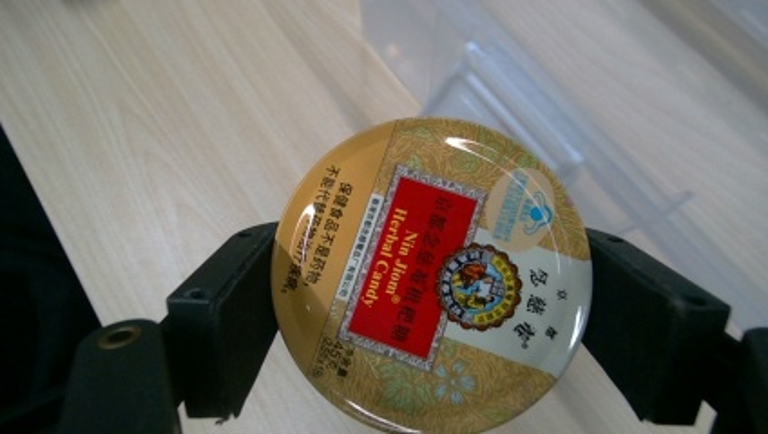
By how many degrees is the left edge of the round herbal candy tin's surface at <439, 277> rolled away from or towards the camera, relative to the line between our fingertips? away from the camera by 4 degrees
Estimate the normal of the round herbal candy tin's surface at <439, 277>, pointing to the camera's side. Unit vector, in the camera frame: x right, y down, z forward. (-0.06, -0.16, -0.99)
